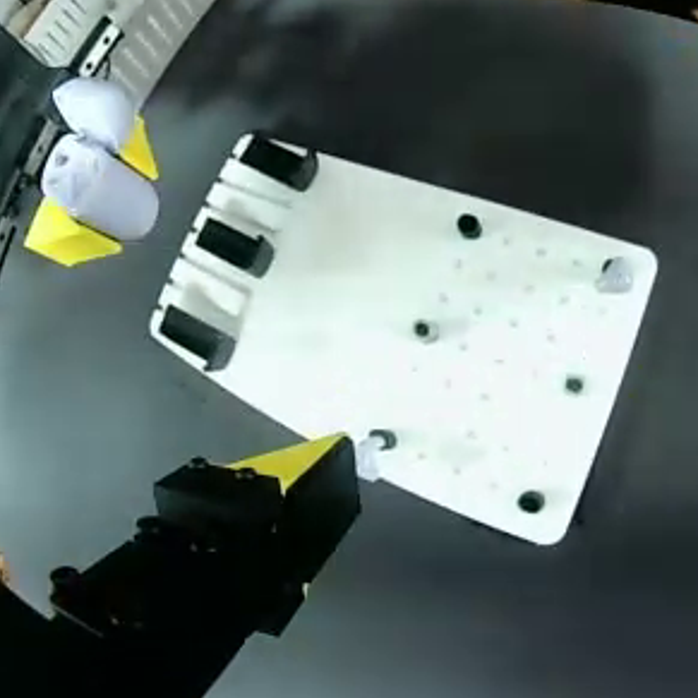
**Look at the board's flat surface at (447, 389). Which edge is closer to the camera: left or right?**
Right

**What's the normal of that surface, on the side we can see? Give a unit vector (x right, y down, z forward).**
x=-0.43, y=-0.17, z=-0.88

